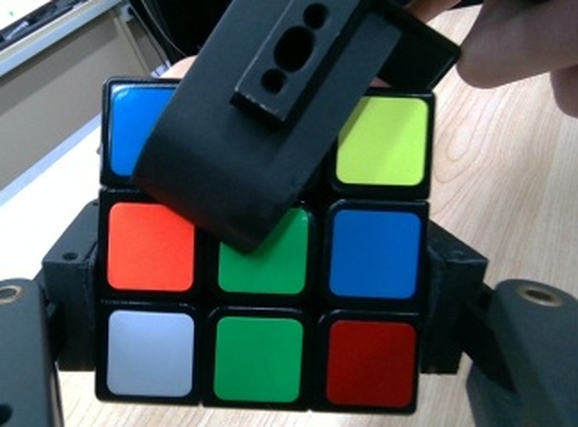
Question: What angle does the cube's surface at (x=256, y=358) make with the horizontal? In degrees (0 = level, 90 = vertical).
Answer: 60°

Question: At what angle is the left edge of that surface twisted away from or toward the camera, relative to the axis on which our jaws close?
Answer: 3° away from the camera

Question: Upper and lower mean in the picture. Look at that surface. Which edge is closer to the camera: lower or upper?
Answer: the upper edge

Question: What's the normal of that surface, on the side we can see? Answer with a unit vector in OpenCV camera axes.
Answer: (0.16, 0.11, -0.98)

